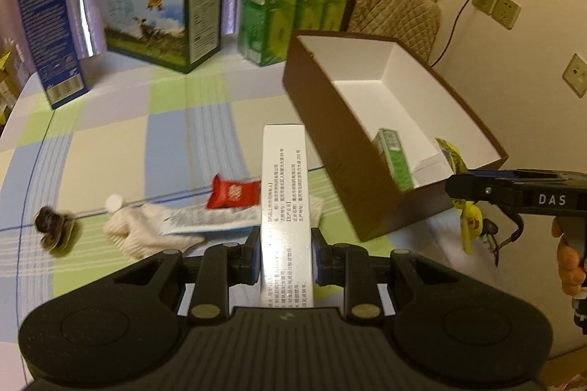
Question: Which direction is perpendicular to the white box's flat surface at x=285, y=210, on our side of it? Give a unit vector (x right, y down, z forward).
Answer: [0.03, -0.36, -0.93]

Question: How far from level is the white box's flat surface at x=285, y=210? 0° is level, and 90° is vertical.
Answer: 14 degrees

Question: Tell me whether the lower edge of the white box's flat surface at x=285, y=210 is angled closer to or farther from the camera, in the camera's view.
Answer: closer to the camera

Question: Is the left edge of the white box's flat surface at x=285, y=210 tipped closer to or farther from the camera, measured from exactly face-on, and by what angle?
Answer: 0 degrees

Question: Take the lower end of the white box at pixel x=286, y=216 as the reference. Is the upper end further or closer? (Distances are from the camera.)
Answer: further

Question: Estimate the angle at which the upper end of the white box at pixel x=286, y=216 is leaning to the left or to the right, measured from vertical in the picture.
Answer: 0 degrees

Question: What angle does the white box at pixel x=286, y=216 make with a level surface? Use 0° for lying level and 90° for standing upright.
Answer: 12 degrees

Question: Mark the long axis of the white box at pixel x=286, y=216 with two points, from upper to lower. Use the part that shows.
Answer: x=285, y=124 and x=286, y=308

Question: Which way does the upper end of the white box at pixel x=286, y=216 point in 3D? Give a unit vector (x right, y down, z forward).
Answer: [-0.02, -0.94, 0.35]

